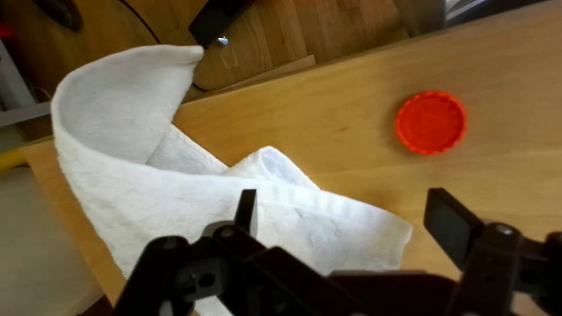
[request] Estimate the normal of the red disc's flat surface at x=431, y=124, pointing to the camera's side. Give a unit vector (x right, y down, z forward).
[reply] (-0.39, 0.35, -0.85)
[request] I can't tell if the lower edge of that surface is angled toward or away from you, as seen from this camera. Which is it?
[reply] away from me
